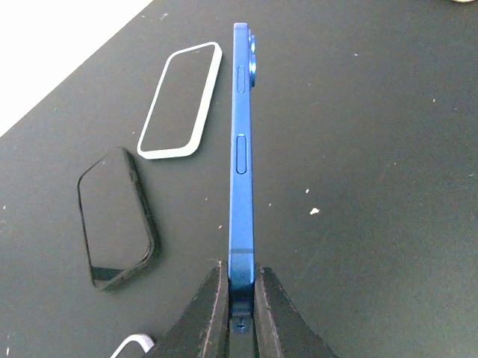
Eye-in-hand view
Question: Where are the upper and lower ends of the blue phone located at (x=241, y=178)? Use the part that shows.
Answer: (x=244, y=23) and (x=239, y=332)

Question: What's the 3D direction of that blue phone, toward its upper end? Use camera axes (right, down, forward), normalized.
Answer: x=0.02, y=-0.85, z=0.52

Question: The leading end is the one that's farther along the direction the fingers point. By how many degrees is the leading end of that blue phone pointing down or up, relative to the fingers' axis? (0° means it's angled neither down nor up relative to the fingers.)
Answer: 34 degrees up

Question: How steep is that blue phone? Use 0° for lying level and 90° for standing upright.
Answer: 4 degrees

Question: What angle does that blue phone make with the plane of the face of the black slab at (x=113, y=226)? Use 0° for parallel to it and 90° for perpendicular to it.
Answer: 5 degrees

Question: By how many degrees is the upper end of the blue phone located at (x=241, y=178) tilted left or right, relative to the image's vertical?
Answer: 1 degree right

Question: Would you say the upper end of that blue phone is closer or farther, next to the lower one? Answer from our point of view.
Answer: Farther

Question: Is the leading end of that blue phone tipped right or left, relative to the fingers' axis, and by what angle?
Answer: 1 degree right

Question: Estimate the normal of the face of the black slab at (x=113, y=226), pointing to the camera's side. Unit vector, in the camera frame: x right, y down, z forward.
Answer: x=-0.42, y=-0.40, z=-0.82

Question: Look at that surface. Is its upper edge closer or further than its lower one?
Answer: Further

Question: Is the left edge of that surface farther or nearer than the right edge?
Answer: Farther

